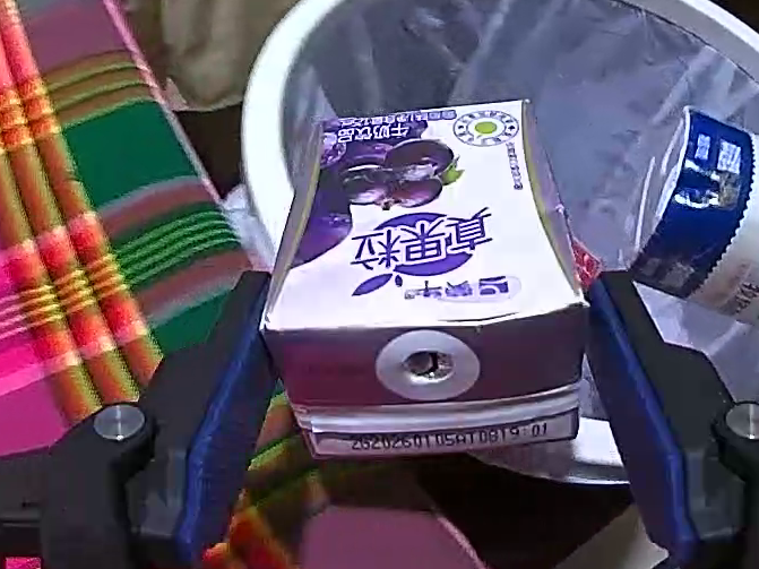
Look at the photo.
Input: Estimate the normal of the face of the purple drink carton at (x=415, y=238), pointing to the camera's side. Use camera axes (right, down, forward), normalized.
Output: (-0.14, -0.73, -0.67)
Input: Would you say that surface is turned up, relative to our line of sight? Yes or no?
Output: Yes
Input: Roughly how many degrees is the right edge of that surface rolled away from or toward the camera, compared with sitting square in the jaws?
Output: Toward by 6°
